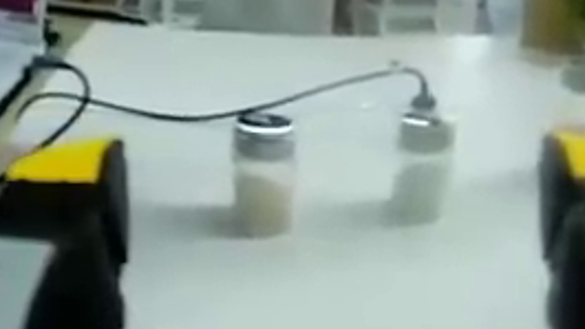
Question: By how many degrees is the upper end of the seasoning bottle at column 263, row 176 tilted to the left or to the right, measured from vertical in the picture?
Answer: 1° to the right

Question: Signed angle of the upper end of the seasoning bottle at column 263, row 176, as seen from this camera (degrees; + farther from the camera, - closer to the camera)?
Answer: -26

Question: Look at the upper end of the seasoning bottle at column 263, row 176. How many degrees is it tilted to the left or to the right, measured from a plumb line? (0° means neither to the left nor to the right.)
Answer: 1° to the left

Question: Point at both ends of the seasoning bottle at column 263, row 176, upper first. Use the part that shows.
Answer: column 265, row 114 and column 263, row 237

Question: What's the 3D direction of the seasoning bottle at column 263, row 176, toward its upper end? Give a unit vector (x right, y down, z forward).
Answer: (0.04, -0.91, -0.41)

